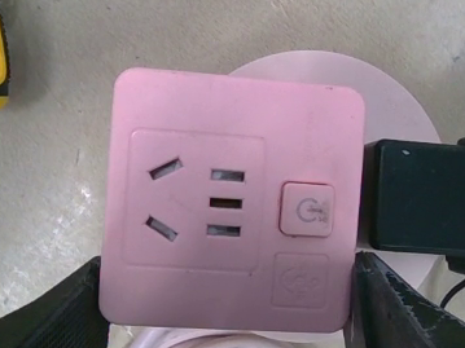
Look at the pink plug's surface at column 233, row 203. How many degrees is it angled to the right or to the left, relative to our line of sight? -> to the right by 2 deg
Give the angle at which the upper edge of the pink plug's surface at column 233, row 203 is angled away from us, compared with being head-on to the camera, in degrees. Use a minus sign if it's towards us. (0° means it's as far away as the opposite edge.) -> -7
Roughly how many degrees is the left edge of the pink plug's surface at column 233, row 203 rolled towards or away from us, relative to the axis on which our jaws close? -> towards us by 5 deg
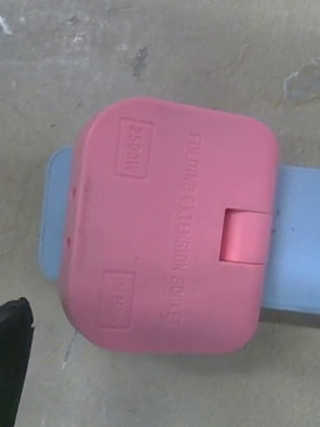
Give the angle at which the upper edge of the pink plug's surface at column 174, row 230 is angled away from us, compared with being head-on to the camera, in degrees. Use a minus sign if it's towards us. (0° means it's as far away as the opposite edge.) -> -4
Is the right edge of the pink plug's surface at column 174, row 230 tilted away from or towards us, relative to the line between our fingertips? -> away from us
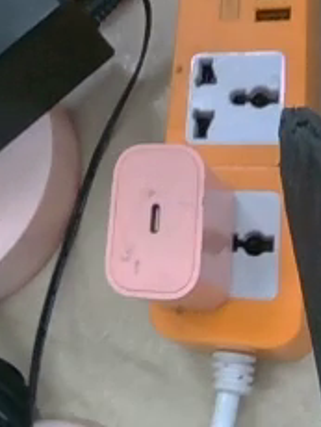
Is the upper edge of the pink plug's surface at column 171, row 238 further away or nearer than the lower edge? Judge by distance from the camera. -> further away
